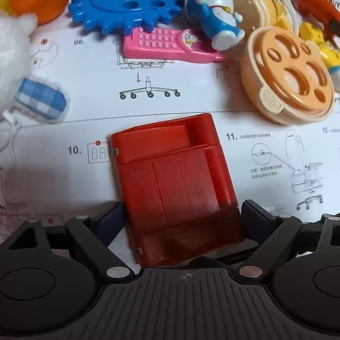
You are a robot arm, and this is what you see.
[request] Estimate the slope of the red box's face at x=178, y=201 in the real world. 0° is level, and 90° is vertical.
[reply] 6 deg
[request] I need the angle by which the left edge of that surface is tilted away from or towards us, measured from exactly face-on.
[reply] 7 deg towards us
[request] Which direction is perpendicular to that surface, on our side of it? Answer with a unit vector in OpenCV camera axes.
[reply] (0.08, -0.17, -0.98)
